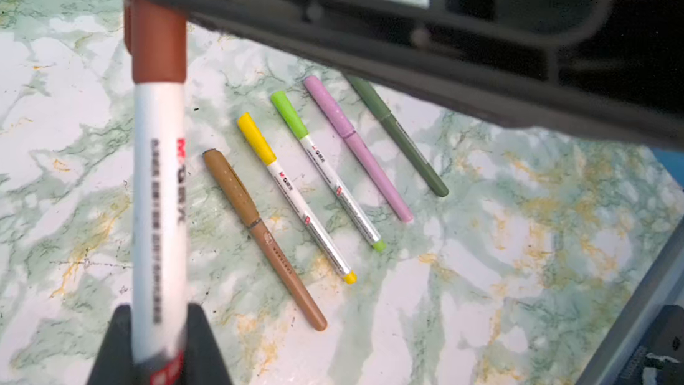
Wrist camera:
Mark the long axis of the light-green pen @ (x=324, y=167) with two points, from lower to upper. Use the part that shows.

(x=381, y=251) and (x=274, y=93)

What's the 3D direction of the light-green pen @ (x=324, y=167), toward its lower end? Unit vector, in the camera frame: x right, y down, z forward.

[0.54, 0.81, 0.23]

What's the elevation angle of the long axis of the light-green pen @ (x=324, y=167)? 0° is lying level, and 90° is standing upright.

1°

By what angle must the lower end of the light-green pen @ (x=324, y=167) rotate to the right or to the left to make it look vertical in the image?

turn it left by 34°

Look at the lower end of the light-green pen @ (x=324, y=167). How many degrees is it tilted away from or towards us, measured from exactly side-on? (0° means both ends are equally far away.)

away by 10°

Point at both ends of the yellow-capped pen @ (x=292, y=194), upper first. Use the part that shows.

(x=240, y=116) and (x=352, y=283)

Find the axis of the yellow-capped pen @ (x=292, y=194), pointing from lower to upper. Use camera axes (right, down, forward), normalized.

[-0.54, -0.80, -0.26]

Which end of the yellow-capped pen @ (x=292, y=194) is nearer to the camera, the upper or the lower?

upper

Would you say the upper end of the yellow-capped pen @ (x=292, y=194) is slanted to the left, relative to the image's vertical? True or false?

true

